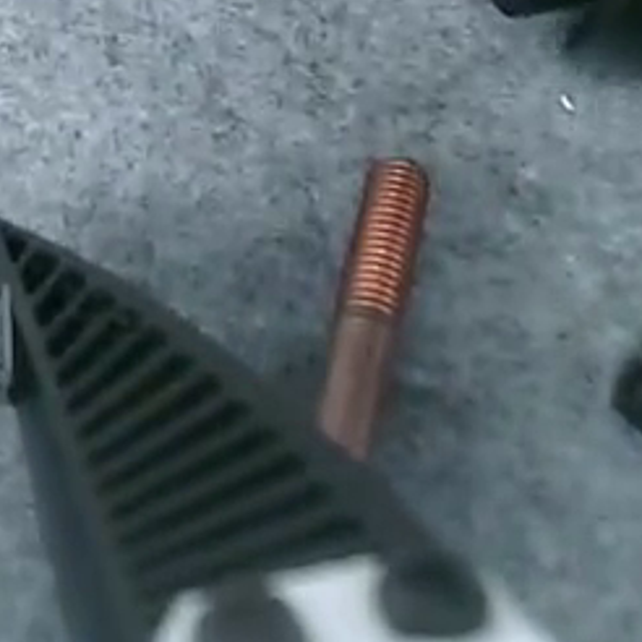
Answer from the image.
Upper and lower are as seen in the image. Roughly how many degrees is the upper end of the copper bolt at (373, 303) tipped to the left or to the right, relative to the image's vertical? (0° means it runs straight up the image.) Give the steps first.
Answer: Ends: upper (403, 159); lower (341, 451)
Result: 12 degrees right
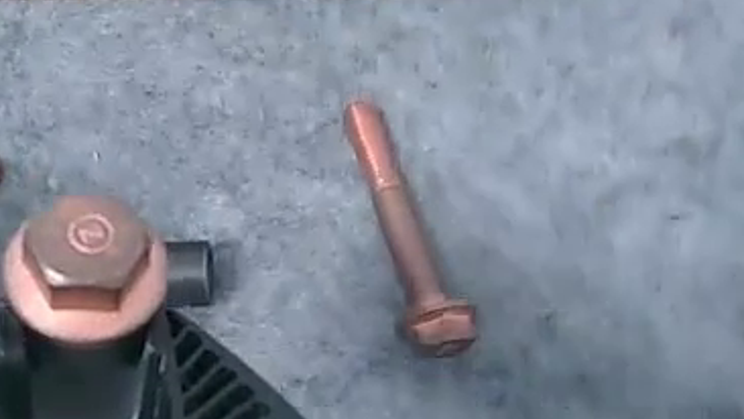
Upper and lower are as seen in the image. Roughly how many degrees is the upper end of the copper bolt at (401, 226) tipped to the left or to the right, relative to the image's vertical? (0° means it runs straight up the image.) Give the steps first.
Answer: Ends: upper (356, 101); lower (448, 357)
Result: 20 degrees left
